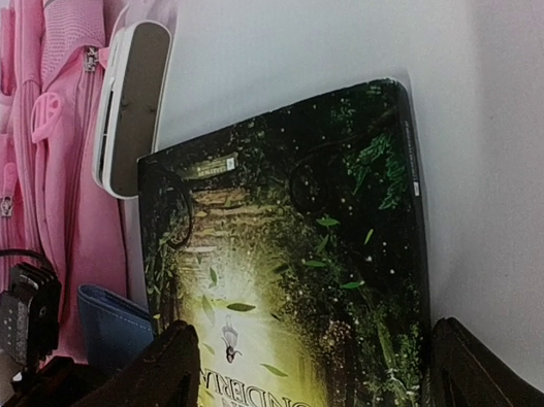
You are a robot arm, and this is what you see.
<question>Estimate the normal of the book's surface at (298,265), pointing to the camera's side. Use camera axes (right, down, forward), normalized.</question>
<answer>(-0.65, 0.02, -0.76)</answer>
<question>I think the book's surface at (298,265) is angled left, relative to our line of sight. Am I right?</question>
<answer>yes</answer>
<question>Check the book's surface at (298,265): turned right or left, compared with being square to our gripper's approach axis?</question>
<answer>left</answer>
